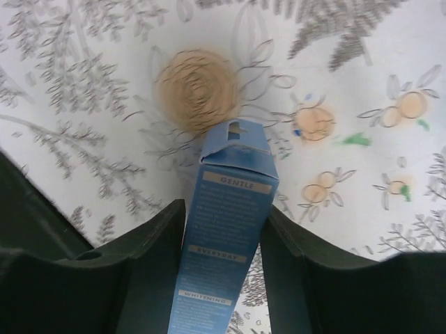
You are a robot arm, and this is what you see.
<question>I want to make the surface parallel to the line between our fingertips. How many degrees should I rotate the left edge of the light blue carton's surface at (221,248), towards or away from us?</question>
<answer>turn it towards us by 2 degrees</answer>
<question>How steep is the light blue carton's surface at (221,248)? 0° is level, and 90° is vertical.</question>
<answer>3 degrees</answer>
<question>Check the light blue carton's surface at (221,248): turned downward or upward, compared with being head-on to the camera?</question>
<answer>down</answer>
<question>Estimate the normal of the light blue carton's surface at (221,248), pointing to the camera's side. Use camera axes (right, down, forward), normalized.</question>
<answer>x=-0.05, y=0.40, z=-0.92</answer>
